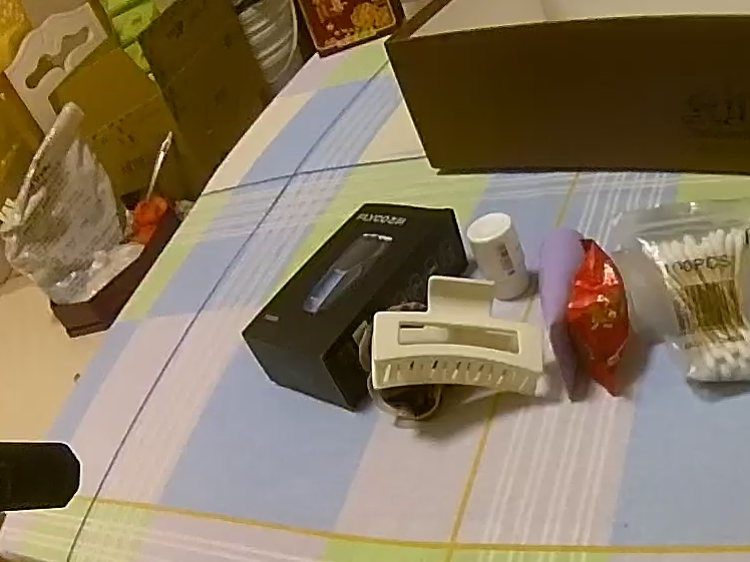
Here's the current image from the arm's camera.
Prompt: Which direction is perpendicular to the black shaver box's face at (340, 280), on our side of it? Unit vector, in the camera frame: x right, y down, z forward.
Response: x=-0.39, y=-0.74, z=-0.55

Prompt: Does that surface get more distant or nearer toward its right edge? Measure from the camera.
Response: nearer

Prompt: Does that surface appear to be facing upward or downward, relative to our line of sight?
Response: up

